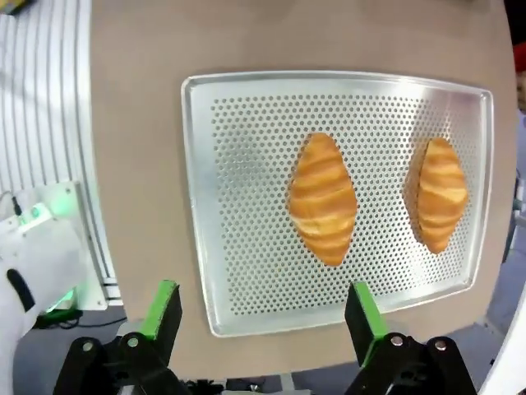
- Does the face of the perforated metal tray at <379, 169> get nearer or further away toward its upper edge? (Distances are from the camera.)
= Nearer
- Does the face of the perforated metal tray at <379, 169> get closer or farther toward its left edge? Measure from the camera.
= Closer
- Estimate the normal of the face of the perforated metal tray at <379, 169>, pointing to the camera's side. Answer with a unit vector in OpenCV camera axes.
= x=0.09, y=0.22, z=-0.97
